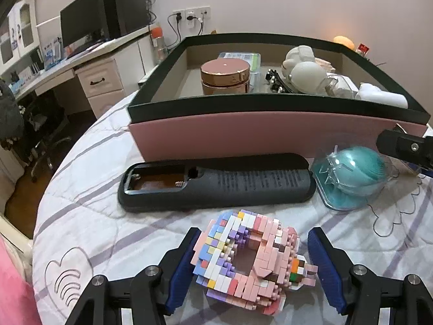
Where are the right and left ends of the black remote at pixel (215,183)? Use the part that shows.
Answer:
(315,177) and (116,189)
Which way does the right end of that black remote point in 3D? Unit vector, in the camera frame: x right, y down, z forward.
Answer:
x=1.00, y=-0.05, z=-0.07
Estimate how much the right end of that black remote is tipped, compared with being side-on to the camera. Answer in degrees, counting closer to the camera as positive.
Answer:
6
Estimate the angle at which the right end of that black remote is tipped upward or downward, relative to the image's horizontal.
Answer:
up by 3 degrees
